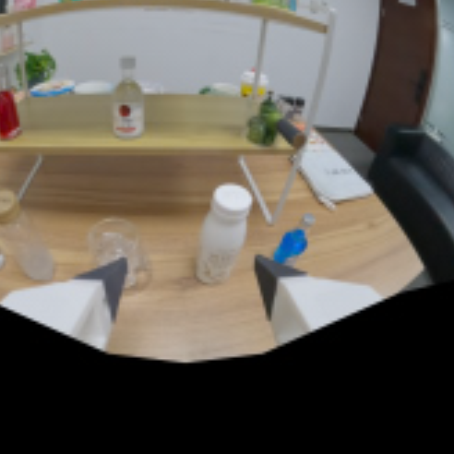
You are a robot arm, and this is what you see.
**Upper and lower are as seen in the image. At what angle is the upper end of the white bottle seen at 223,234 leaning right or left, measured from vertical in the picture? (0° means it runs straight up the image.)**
right by 15°

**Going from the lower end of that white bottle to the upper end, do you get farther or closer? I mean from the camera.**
closer

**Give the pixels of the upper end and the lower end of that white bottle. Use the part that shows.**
235,185 and 209,283

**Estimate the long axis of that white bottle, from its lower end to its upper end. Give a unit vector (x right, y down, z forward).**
[0.19, -0.73, -0.65]

